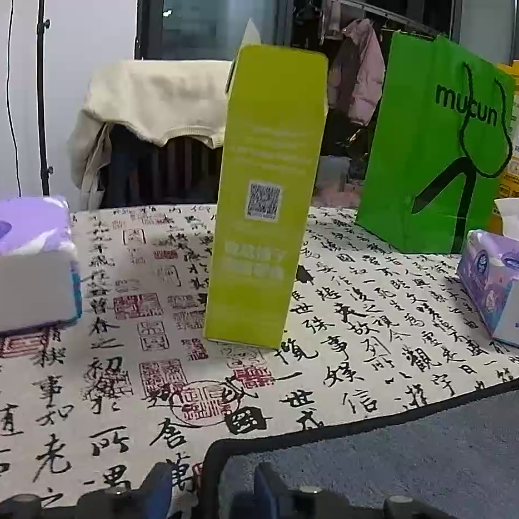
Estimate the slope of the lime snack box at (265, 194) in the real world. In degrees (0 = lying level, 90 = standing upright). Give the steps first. Ends: upper (286, 47); lower (241, 344)
Axis, lower to upper (right, down, forward): x=0.15, y=-0.91, z=-0.39
Up: x=0.11, y=-0.92, z=-0.38
Result: 88 degrees.
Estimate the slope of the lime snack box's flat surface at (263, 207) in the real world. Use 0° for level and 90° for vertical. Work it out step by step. Normal (right, down, forward): x=-0.06, y=0.39, z=-0.92
Up: x=0.11, y=-0.92, z=-0.38
Result: 90 degrees.
